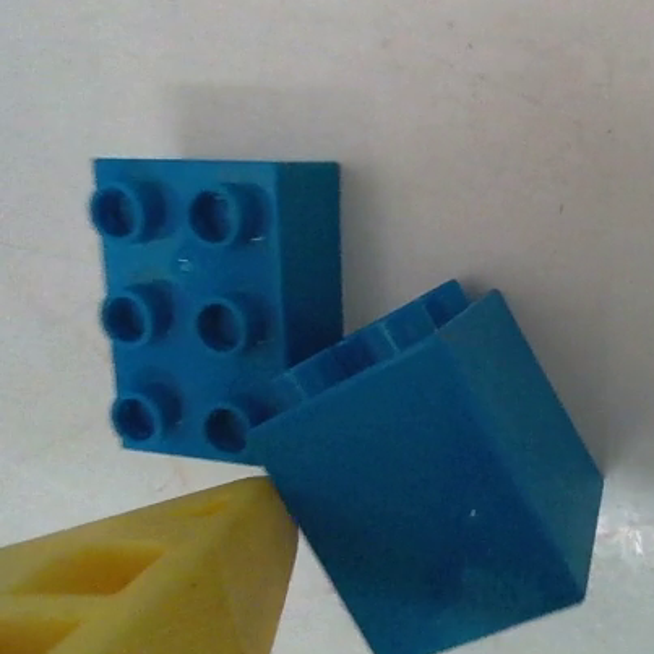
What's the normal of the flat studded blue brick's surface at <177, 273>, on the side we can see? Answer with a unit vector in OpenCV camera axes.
x=-0.48, y=0.23, z=-0.84
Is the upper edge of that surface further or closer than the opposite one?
Closer
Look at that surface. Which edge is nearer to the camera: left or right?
The right edge
